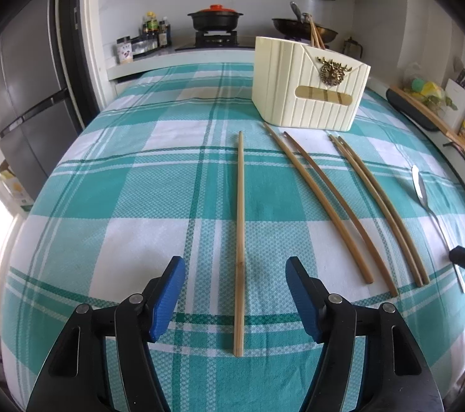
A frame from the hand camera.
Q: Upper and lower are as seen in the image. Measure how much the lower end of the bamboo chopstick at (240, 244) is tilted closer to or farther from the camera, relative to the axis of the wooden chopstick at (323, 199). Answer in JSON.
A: {"direction": "closer", "degrees": 2}
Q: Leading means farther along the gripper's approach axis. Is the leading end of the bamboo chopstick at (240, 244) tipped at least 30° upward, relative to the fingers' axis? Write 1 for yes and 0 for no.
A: 1
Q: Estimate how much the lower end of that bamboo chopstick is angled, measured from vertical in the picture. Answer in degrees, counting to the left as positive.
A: 1
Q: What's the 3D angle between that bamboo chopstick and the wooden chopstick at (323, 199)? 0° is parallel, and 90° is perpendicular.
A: 18°.
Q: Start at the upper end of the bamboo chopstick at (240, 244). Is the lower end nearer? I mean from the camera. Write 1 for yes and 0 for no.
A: 1
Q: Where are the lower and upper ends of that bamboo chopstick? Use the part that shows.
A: (238, 356) and (240, 131)
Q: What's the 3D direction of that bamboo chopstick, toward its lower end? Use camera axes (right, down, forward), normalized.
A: [-0.03, 0.80, -0.61]
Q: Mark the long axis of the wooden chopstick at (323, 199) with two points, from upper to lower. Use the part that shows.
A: (263, 122) and (370, 283)
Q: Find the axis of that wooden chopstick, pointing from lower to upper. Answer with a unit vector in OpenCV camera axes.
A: [-0.29, -0.76, 0.58]
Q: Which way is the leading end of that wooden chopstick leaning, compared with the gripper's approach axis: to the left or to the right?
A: Left.
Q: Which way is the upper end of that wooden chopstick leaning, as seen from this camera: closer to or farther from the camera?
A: Farther.
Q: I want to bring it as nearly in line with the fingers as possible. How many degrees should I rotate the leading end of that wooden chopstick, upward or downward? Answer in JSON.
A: {"turn": "down", "degrees": 38}
